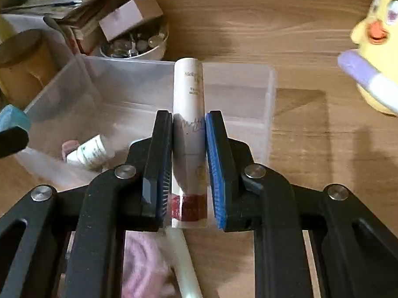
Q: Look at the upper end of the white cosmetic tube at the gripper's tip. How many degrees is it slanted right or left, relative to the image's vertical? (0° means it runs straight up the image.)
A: 0°
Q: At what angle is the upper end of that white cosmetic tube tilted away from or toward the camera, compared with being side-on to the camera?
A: Away by 17°
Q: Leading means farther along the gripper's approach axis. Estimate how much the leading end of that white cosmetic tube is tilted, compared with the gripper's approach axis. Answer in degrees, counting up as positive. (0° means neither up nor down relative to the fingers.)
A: 41
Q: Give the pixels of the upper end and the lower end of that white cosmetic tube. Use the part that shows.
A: (188,57) and (190,227)
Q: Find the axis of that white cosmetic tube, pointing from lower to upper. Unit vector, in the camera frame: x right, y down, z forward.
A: (-0.02, -0.97, 0.24)
